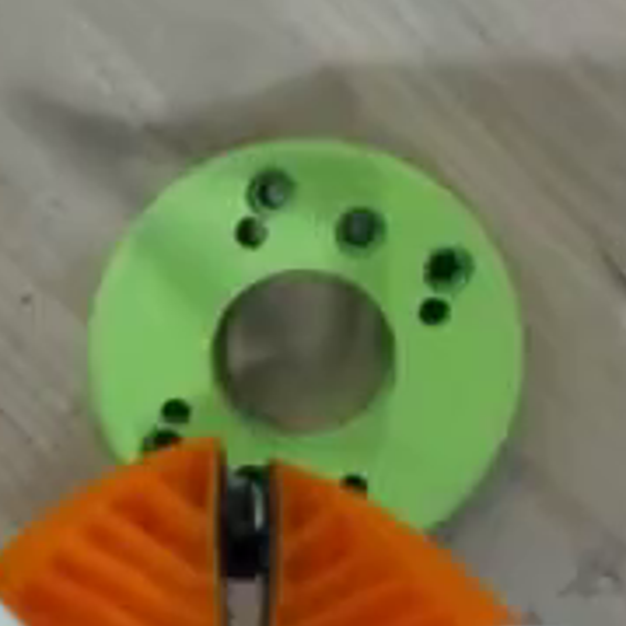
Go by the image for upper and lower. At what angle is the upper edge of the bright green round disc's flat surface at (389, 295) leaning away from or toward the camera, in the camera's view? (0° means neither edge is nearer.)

5° toward

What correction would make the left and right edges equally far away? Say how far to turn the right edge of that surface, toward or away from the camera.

Turn it 4° toward the camera

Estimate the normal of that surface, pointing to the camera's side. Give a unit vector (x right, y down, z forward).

x=0.01, y=0.10, z=-1.00

